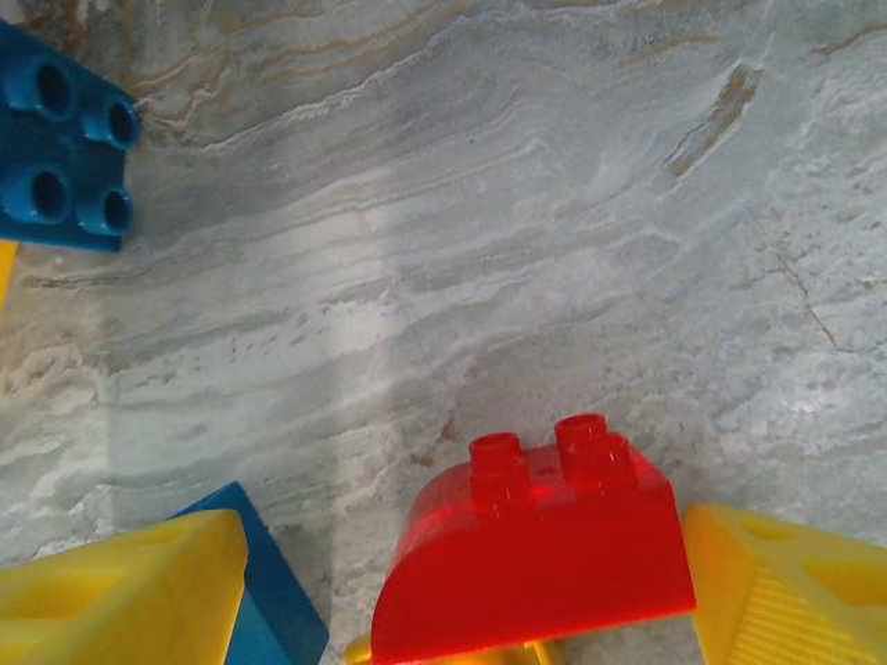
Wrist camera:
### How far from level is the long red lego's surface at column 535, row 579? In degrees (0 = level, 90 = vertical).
5°

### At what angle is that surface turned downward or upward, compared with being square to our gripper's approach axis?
up by 26°

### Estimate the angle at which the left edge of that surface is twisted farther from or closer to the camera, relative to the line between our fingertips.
farther by 4°

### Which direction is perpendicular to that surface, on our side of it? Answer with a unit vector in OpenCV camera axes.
[-0.10, -0.02, -0.99]

